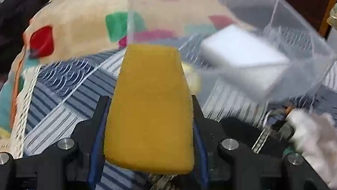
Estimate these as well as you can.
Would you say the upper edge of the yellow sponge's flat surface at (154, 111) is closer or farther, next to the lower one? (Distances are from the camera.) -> farther
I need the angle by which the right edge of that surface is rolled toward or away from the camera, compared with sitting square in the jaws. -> toward the camera by 4 degrees
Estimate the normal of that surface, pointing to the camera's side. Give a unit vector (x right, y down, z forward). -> (0.01, -0.49, -0.87)
